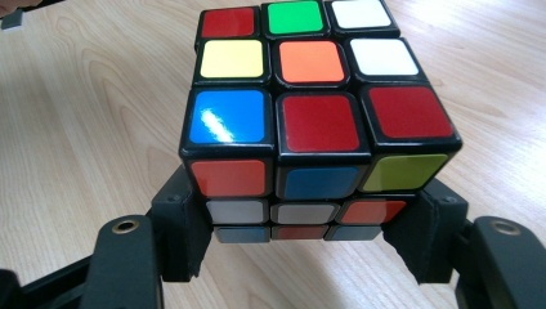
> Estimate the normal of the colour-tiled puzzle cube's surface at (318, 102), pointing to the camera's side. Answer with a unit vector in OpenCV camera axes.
(0.00, -0.50, -0.87)
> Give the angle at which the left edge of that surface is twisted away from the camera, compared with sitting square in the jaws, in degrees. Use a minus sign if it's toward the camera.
0
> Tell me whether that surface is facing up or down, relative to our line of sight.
up
